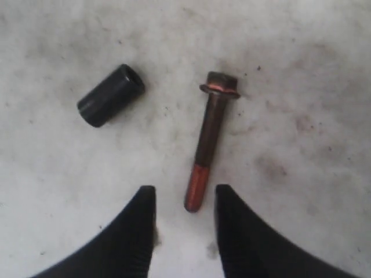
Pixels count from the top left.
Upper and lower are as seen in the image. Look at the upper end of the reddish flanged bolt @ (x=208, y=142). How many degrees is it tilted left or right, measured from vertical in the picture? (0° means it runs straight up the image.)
14° right

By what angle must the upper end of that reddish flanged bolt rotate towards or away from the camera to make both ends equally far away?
turn it 21° away from the camera

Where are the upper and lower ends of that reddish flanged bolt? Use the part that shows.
(x=225, y=73) and (x=190, y=212)

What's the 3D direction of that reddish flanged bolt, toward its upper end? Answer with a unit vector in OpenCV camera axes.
x=0.20, y=-0.92, z=-0.34

